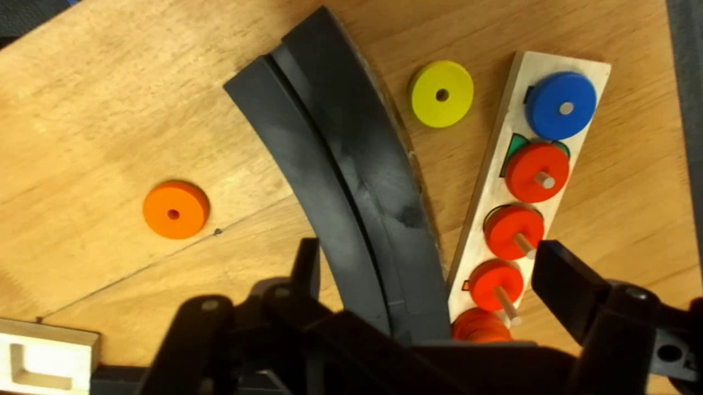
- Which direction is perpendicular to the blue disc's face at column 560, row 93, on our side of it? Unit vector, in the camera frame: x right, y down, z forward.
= (0.03, 0.40, -0.92)
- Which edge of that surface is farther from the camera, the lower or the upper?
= the lower edge
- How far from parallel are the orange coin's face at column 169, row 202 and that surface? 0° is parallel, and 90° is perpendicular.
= 0 deg
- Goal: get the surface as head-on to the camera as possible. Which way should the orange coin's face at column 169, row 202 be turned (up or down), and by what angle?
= turn it up by 26 deg
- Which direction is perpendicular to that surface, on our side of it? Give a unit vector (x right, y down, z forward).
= (0.02, 0.40, -0.92)
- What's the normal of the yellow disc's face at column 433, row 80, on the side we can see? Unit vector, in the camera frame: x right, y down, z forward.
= (0.07, 0.39, -0.92)
